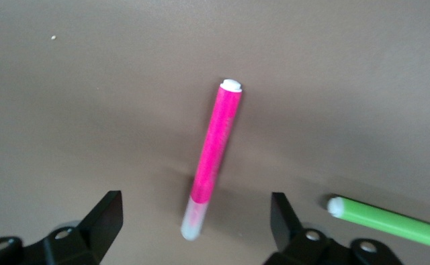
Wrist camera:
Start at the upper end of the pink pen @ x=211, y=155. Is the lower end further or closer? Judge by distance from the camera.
Further
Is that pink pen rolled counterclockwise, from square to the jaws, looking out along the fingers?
No
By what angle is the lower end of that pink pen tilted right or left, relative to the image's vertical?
16° left
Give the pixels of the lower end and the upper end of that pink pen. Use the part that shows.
x=187, y=239 and x=233, y=80
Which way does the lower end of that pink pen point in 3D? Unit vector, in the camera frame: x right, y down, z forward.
x=-0.25, y=0.90, z=0.36
